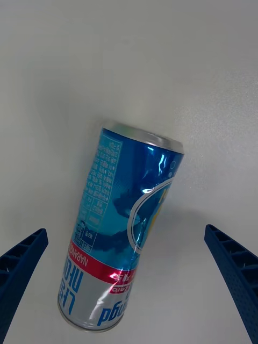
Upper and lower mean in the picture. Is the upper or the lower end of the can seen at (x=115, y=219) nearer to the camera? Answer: the upper end
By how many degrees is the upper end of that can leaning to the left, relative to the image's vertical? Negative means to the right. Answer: -16
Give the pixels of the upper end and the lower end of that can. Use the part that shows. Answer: (x=140, y=129) and (x=84, y=329)
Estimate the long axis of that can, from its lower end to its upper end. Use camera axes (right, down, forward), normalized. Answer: x=0.26, y=-0.94, z=-0.22
